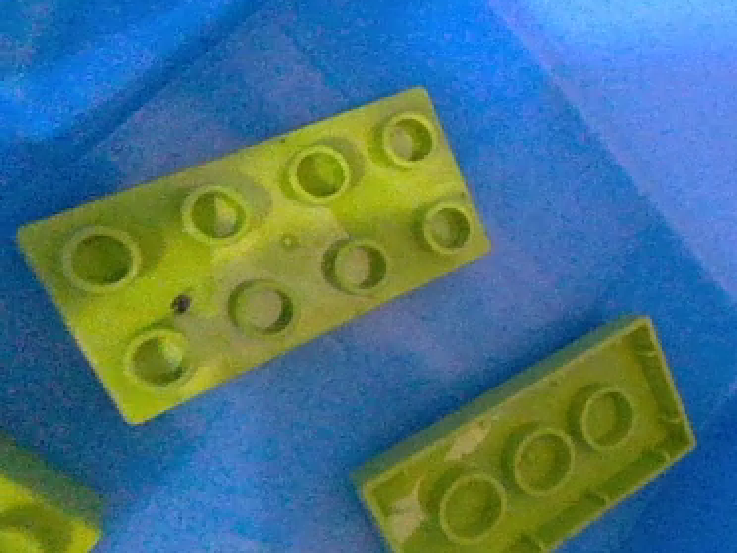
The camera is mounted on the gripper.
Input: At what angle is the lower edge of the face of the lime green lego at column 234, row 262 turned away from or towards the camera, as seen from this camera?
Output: 2° away.
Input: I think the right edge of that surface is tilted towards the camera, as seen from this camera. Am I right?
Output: No.
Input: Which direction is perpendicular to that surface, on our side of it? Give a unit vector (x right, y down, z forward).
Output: (0.30, 0.05, -0.95)
